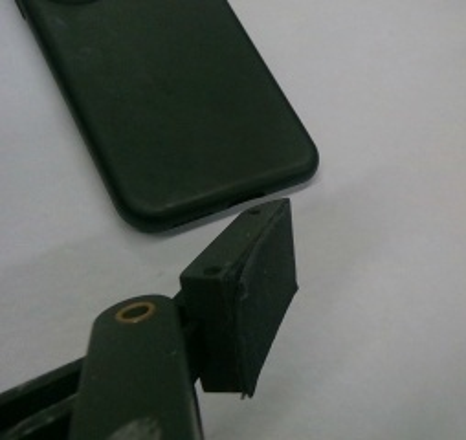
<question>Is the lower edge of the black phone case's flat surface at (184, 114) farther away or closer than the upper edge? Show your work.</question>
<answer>Normal (right, down, forward): [0.08, -0.40, -0.91]
Result: closer</answer>
